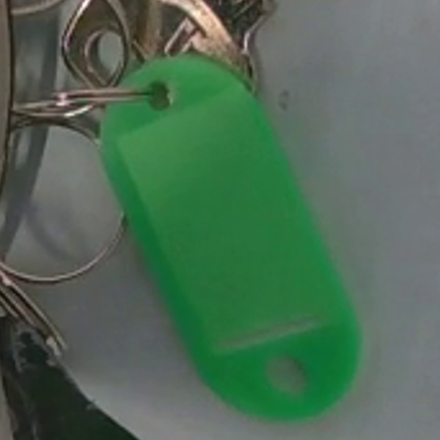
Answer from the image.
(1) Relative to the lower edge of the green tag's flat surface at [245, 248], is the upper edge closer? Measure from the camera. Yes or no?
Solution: Yes.
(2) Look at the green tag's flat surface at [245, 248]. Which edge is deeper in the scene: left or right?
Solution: The left edge.
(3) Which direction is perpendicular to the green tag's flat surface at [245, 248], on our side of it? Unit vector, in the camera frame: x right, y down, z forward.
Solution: (-0.19, 0.22, -0.96)
